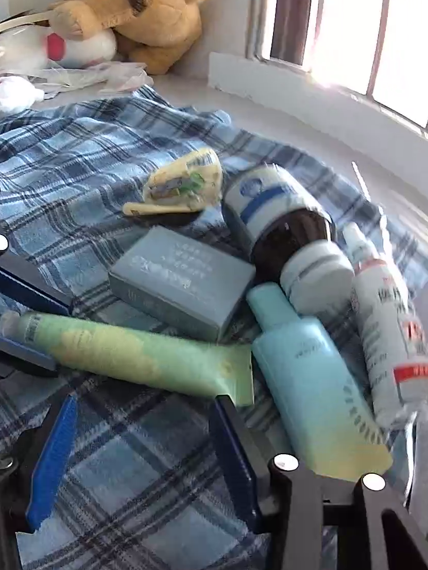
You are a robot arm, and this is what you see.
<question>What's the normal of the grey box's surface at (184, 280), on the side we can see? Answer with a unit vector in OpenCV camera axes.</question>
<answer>[0.15, -0.65, -0.74]</answer>
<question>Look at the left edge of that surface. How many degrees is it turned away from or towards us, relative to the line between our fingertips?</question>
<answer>away by 2°</answer>
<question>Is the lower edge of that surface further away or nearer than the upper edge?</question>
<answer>nearer</answer>
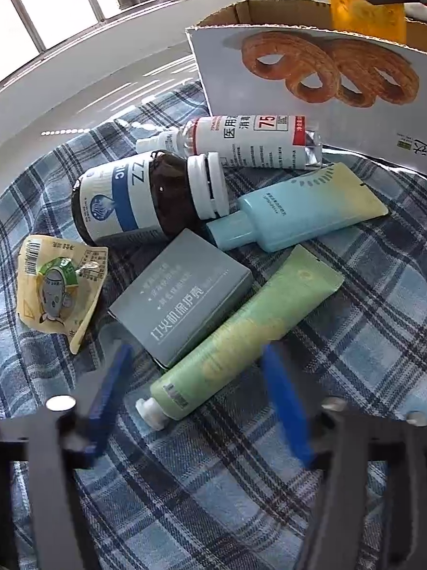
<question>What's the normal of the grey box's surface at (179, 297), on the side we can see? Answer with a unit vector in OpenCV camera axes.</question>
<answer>[-0.17, -0.43, -0.88]</answer>
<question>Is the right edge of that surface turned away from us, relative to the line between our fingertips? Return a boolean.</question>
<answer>false</answer>
